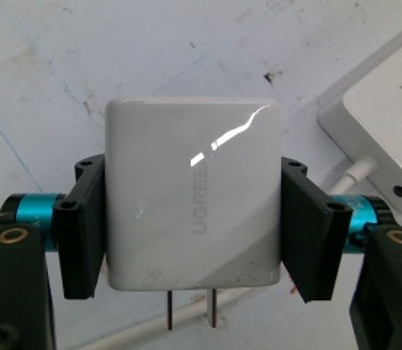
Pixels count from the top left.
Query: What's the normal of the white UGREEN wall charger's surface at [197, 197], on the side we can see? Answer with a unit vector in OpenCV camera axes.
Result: x=0.21, y=0.01, z=-0.98
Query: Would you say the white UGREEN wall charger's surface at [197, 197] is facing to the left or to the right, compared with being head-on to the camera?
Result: To the right
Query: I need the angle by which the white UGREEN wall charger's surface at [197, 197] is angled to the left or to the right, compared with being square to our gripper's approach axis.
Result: 5 degrees to the right
